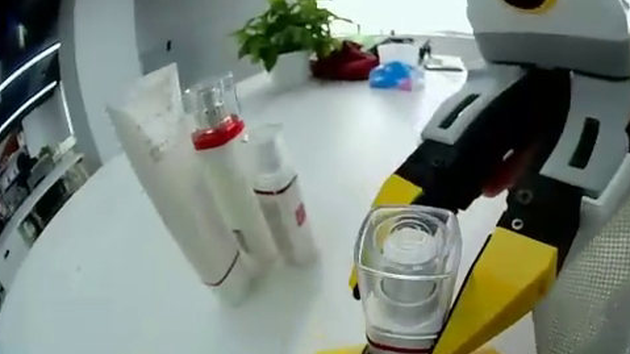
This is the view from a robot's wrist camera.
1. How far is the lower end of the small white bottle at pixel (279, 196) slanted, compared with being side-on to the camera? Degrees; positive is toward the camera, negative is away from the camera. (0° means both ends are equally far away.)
-27
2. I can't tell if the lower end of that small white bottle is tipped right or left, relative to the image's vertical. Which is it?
Right.
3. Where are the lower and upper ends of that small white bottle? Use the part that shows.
(303, 264) and (261, 126)
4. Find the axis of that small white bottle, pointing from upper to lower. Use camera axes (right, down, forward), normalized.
x=0.21, y=0.90, z=0.39
